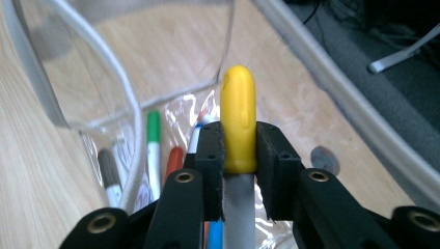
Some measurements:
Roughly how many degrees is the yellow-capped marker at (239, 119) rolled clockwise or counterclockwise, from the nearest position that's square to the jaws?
clockwise by 1°
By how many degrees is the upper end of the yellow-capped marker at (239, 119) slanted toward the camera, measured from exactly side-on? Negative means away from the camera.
-16
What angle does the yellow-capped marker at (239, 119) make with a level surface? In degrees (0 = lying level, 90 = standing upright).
10°
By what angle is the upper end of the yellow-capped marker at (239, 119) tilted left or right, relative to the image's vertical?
0°
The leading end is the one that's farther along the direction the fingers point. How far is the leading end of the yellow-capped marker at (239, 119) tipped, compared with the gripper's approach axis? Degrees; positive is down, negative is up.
-59
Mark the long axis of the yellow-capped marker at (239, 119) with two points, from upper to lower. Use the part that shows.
(239, 65) and (239, 172)
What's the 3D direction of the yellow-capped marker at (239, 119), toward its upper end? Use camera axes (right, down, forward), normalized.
x=0.02, y=-0.97, z=0.25
